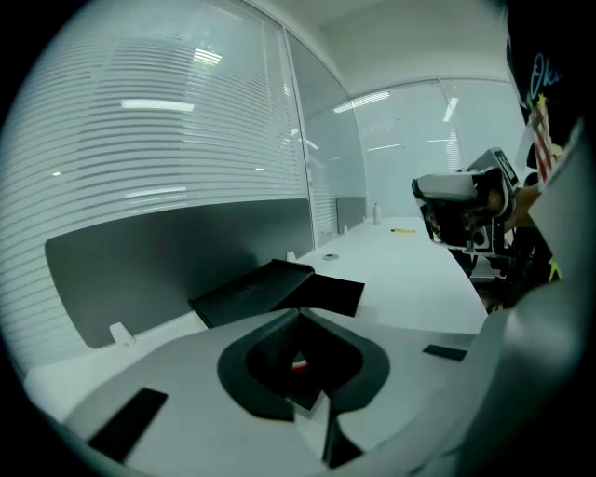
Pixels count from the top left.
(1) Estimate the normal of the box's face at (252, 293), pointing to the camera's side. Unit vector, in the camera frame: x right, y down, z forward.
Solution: [-0.08, -0.97, -0.23]
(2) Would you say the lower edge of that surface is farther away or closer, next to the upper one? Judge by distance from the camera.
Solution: Closer
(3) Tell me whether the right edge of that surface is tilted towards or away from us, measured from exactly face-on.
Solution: Towards us
